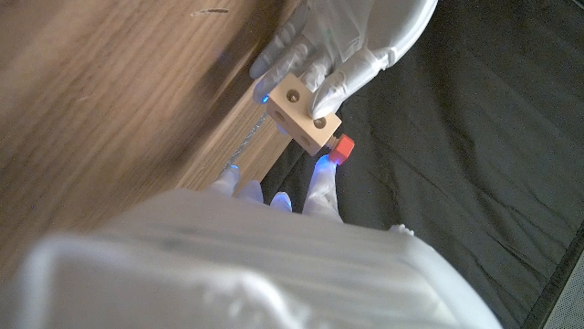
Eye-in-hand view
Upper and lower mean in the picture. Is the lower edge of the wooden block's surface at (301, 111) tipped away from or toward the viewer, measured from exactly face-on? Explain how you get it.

Normal (right, down, forward): (0.14, -0.22, -0.97)
Result: toward

